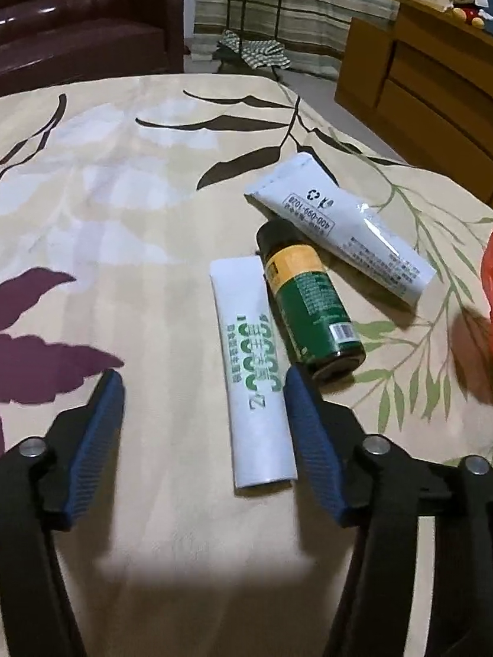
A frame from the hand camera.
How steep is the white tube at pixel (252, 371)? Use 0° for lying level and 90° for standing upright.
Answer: 7°
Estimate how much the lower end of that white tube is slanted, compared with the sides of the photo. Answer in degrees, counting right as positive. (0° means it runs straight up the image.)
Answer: 8
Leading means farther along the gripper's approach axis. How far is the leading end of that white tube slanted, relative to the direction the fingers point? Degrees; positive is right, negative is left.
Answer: -3
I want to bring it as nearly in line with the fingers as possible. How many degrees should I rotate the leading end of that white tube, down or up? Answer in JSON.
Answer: {"turn": "down", "degrees": 31}
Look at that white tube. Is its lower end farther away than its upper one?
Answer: nope
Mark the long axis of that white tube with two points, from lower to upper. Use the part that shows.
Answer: (266, 485) and (235, 257)
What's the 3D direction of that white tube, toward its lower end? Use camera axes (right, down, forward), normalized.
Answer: [0.12, 0.80, -0.59]
